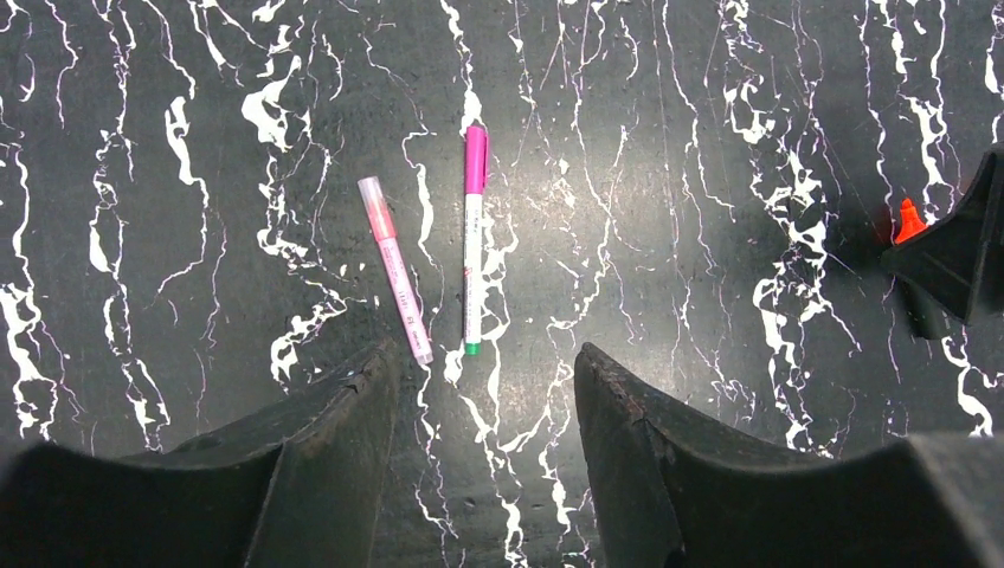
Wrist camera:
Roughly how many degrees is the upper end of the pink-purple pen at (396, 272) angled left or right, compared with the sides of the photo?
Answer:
left by 17°
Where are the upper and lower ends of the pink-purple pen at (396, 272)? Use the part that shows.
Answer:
(366, 178) and (425, 364)
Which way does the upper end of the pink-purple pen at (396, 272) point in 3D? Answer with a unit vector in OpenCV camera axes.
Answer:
x=-0.29, y=-0.96, z=-0.06
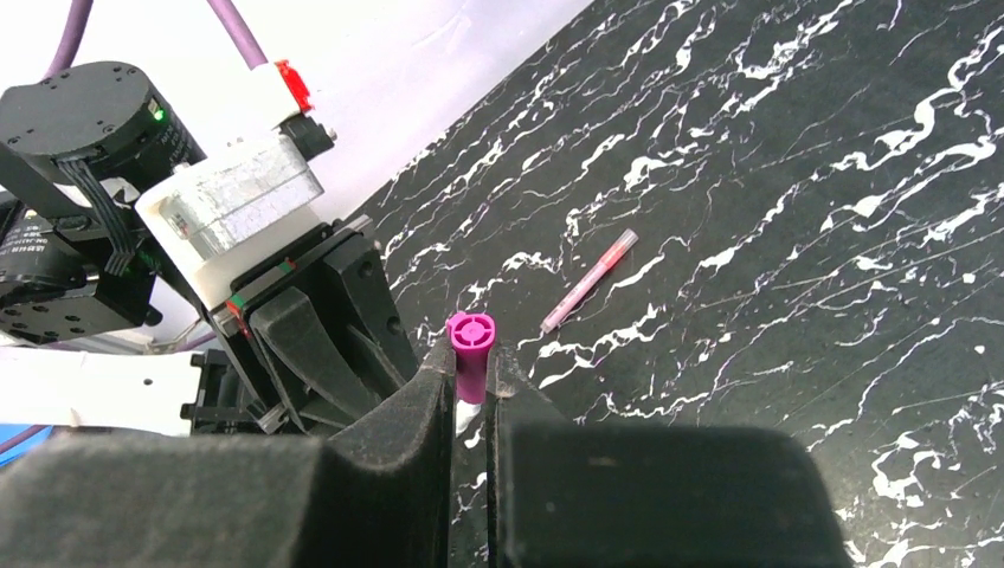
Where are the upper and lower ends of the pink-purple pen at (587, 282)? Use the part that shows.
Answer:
(634, 232) and (542, 331)
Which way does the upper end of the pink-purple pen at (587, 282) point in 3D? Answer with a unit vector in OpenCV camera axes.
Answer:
x=0.68, y=-0.73, z=-0.03
